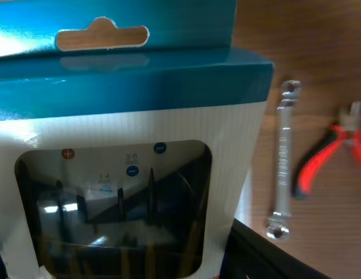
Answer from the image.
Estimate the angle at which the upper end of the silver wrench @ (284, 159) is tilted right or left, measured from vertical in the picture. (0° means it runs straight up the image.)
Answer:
2 deg right
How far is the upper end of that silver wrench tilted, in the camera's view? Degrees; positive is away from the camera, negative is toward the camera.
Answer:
-6
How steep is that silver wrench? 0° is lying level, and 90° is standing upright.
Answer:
1 deg
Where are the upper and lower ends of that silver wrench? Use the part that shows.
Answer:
(286, 81) and (281, 240)
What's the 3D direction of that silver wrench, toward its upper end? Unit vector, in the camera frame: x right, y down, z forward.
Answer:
(0.02, -1.00, -0.04)
